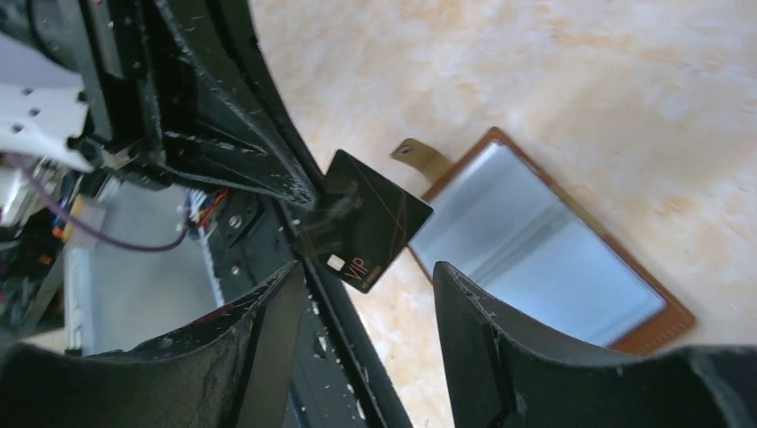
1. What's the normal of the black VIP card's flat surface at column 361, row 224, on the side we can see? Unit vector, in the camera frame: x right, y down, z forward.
[-0.30, 0.47, -0.83]
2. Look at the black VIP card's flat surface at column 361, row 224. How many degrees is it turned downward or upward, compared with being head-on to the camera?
32° down
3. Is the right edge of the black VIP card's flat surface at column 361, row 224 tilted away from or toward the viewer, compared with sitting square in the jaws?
toward
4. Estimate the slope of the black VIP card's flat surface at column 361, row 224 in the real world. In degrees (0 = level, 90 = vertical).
44°
